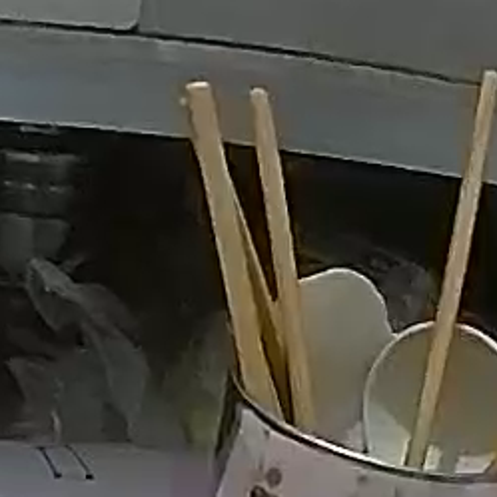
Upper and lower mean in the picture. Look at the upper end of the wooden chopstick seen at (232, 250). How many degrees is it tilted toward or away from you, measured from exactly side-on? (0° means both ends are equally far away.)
Toward by 8°.
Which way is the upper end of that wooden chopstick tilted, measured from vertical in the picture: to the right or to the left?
Left.
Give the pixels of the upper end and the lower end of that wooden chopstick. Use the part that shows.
(195, 82) and (265, 419)
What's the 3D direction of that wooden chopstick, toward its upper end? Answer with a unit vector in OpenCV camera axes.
[-0.18, -0.97, -0.14]
